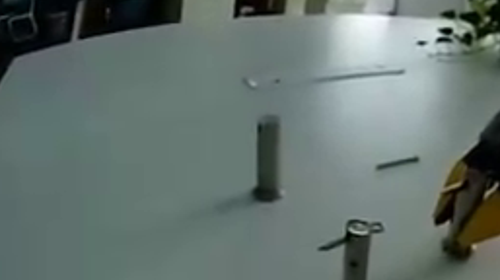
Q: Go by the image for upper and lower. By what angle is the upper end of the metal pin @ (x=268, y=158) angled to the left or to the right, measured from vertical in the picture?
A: 0 deg
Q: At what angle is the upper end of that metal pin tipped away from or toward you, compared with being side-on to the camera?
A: 27 deg toward
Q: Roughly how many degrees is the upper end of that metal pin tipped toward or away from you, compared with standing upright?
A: 1 deg away
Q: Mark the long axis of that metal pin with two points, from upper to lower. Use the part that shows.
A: (x=269, y=115) and (x=268, y=201)
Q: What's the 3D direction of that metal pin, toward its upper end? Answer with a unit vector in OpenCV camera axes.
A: [-0.02, -0.91, -0.41]
